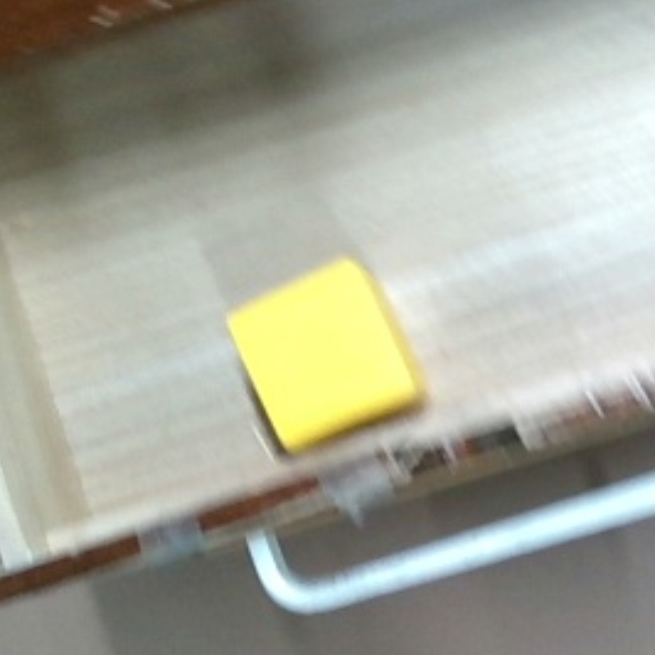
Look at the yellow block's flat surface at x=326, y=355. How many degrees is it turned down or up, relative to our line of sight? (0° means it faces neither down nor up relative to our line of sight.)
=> Up by 8°
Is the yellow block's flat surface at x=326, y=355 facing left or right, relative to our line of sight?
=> Left
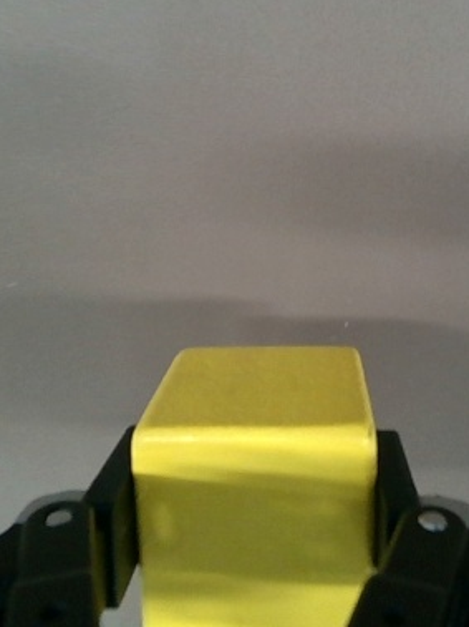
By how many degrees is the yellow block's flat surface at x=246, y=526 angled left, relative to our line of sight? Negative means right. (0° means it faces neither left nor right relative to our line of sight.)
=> 4
